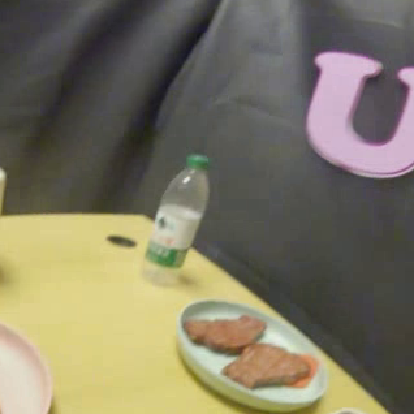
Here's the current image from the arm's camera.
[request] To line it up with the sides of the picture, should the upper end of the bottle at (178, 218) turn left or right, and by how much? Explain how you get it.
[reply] Ends: upper (202, 155); lower (155, 282)
Result: Turn it left by 20 deg.
